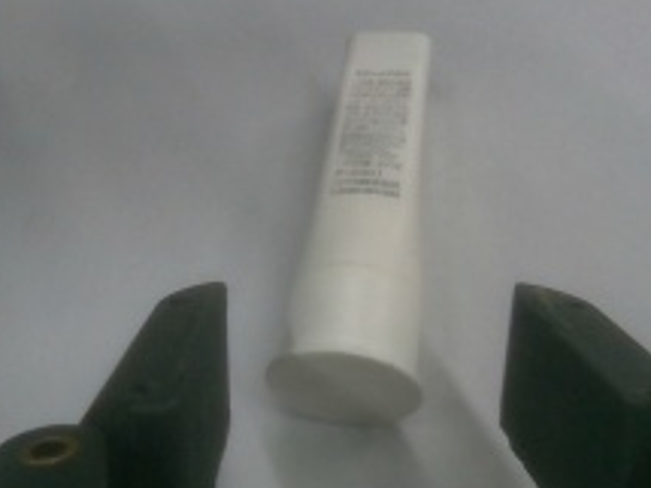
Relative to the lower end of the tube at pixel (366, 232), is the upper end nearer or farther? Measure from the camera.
farther
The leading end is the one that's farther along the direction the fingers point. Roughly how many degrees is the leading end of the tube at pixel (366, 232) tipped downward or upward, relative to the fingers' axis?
up by 38 degrees
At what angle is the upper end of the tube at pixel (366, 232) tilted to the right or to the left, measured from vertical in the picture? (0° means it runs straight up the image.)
right by 5 degrees
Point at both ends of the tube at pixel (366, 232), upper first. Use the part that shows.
(384, 31) and (347, 423)
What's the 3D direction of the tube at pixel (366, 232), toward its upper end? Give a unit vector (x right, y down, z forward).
[0.11, -0.78, 0.62]
